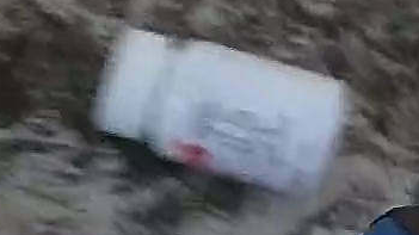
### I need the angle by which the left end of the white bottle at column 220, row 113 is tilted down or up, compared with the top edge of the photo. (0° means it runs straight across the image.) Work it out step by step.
Ends: left column 101, row 72; right column 338, row 152
Result: up by 19°

